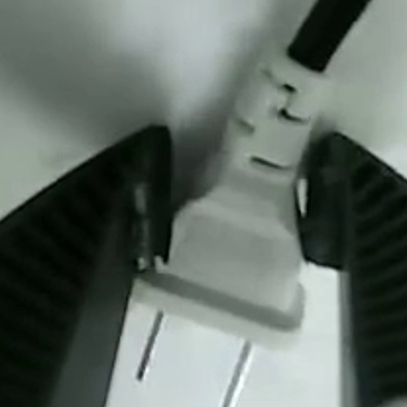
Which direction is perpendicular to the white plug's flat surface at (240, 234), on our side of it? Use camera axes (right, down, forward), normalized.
x=-0.18, y=0.25, z=-0.95
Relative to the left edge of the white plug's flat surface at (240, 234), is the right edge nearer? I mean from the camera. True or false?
True.
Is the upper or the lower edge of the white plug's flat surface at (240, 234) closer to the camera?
Upper.
